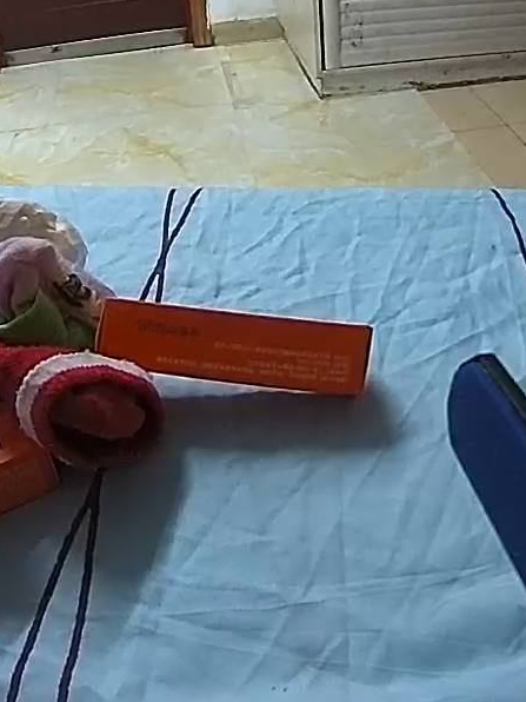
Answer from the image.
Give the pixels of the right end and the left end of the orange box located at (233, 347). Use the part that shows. (368, 365) and (98, 326)
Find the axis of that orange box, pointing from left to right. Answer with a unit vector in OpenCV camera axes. x=0.99, y=0.15, z=-0.02
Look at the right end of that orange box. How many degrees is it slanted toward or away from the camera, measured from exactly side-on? 4 degrees toward.
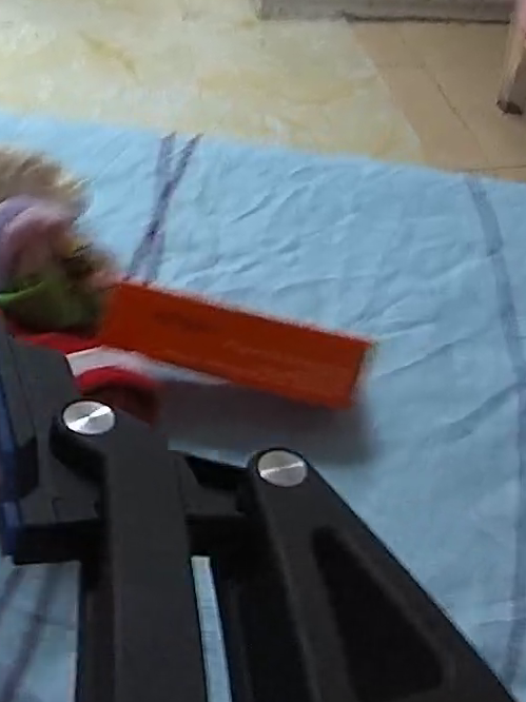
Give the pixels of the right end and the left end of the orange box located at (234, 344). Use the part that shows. (362, 379) and (106, 305)
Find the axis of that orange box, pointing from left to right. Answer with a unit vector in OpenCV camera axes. x=0.94, y=0.29, z=0.16
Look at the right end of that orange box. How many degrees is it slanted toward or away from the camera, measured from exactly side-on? 7 degrees away.
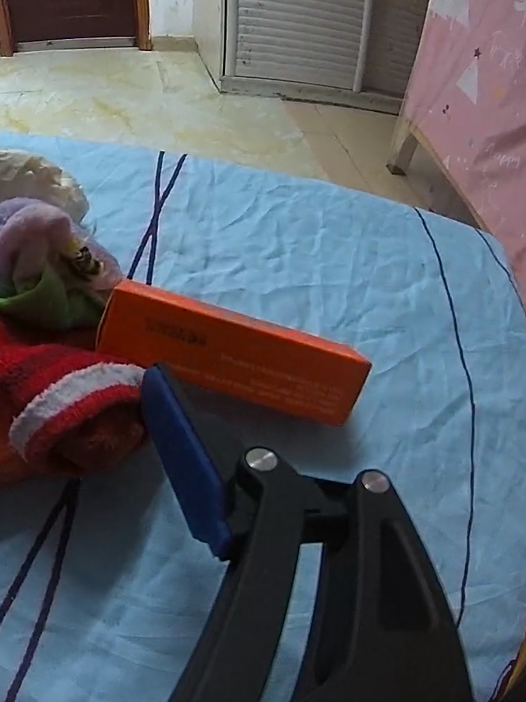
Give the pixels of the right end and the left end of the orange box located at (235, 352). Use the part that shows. (362, 393) and (105, 310)
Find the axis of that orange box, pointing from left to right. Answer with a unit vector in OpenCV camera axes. x=0.91, y=0.30, z=0.29
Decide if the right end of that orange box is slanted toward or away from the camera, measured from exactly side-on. Away.
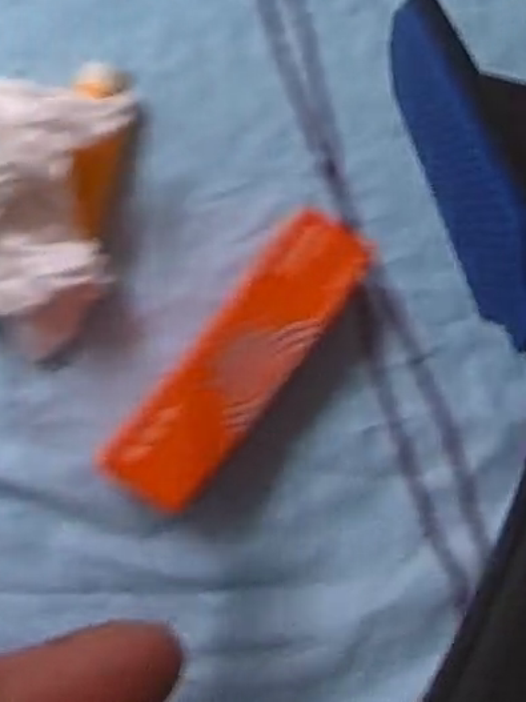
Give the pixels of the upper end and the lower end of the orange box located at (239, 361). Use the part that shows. (342, 221) and (127, 492)
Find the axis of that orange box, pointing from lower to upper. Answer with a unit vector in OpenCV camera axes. x=0.56, y=-0.81, z=0.15
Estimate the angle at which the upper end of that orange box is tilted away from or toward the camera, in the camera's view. 8 degrees away.
